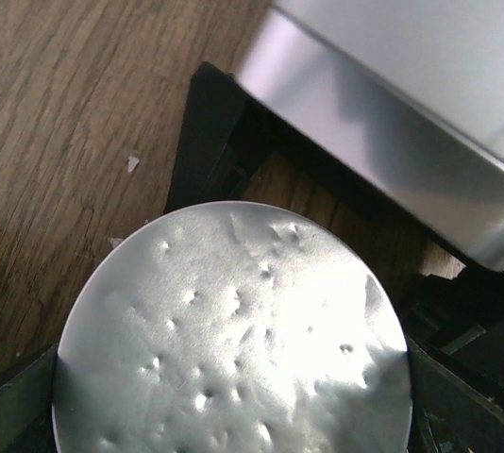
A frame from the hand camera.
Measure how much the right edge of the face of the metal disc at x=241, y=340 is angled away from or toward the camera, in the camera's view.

2° away

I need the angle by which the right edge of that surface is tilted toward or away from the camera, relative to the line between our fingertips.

1° away

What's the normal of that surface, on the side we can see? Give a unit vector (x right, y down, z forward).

[0.07, -0.30, -0.95]

